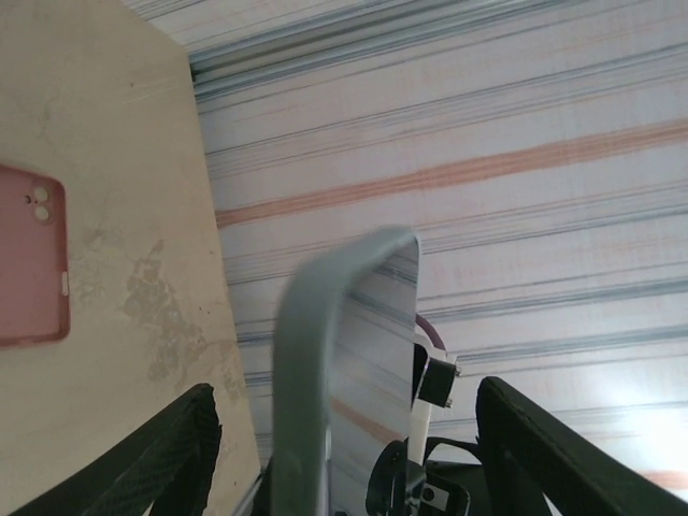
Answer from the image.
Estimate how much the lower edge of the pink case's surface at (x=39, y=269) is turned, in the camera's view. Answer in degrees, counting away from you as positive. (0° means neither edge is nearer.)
-10
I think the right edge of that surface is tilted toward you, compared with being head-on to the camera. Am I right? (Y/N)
N
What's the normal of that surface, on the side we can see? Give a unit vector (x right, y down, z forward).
[0.96, -0.15, -0.23]
